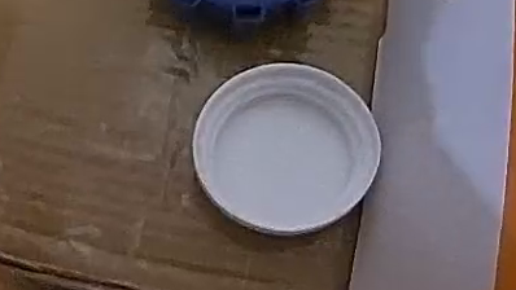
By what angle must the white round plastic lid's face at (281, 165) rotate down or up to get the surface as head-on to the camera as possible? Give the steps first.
Normal (right, down, forward): [0.03, -0.14, -0.99]
Result: turn it down by 6 degrees
